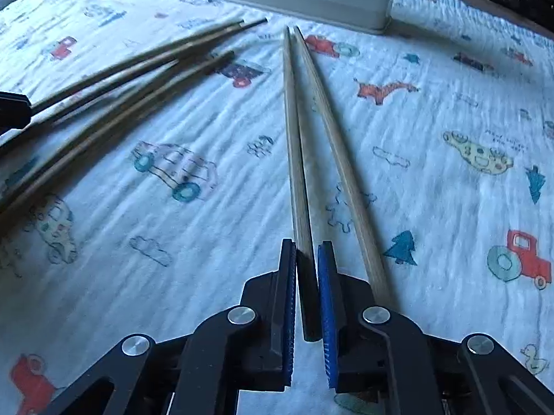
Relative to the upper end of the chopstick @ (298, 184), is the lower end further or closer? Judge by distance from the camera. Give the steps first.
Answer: Ends: lower (312, 341); upper (284, 27)
Axis, upper to lower (right, down, forward): (0.03, 0.82, -0.57)
Result: Closer
